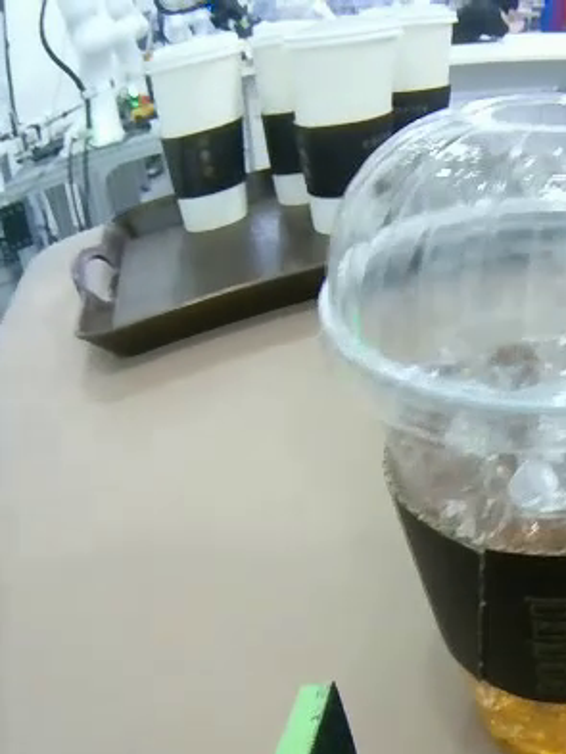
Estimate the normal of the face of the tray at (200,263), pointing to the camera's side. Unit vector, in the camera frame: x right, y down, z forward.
[-0.21, -0.83, -0.51]
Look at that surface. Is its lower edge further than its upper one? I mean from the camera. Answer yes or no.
no
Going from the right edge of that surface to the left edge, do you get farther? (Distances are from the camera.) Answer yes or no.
yes
